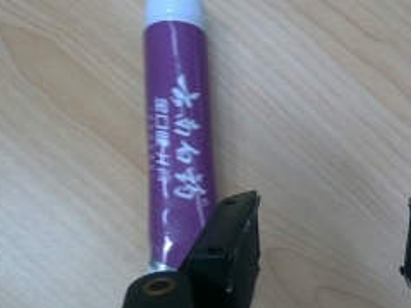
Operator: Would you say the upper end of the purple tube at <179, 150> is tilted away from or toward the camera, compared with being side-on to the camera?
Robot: away from the camera
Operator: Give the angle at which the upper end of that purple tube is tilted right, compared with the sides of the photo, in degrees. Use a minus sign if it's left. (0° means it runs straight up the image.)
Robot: -1
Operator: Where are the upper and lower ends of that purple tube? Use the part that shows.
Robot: <176, 21> and <183, 268>
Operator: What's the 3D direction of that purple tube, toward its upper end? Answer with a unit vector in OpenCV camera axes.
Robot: [-0.02, -0.96, 0.29]
